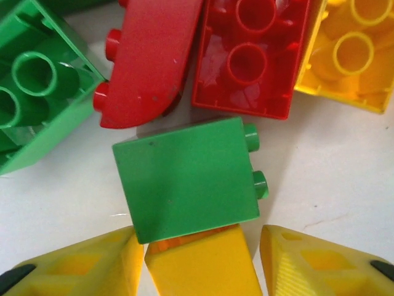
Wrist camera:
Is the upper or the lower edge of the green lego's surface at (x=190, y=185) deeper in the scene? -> lower
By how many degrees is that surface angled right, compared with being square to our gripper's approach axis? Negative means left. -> 2
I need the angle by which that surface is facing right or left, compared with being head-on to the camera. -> 0 degrees
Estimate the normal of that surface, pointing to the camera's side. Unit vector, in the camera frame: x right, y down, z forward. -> [0.02, 0.11, -0.99]
